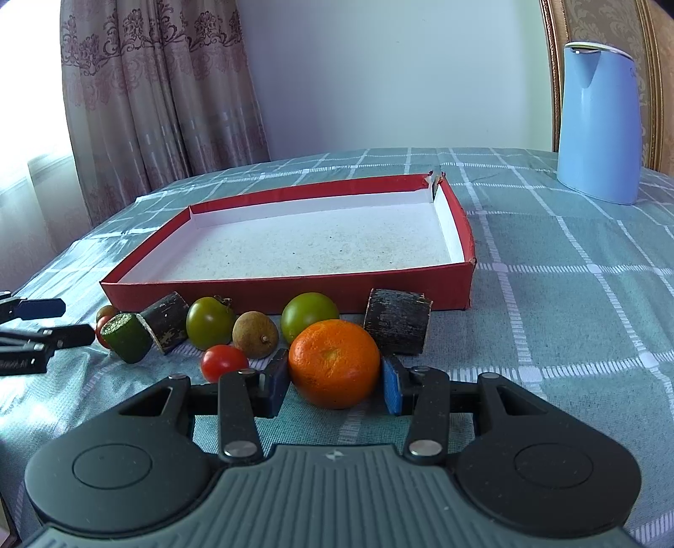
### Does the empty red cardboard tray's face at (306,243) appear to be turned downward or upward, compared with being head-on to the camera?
Up

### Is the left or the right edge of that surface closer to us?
Right

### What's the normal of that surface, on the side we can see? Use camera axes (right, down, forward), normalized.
[-0.15, -0.82, -0.56]

